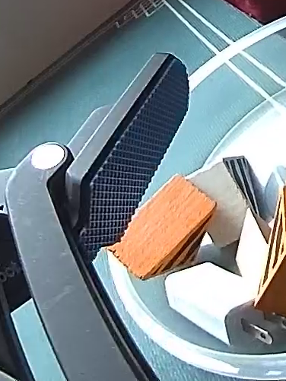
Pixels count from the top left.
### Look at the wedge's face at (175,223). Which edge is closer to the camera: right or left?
Right.

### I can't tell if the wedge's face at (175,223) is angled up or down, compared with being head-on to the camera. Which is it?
Up.

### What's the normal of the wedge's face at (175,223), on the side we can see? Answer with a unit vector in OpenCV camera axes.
x=-0.33, y=-0.46, z=-0.82

